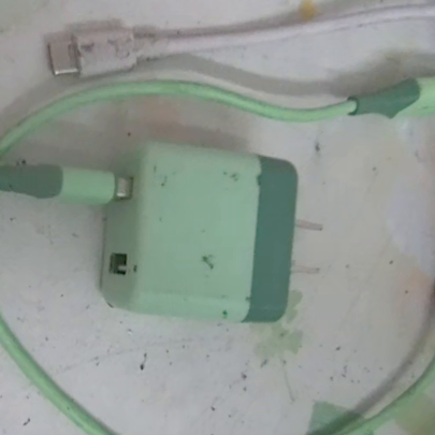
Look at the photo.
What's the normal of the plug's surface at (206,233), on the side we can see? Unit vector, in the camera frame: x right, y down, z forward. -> [0.45, -0.01, -0.89]
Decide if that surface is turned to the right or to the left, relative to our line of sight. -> Right.
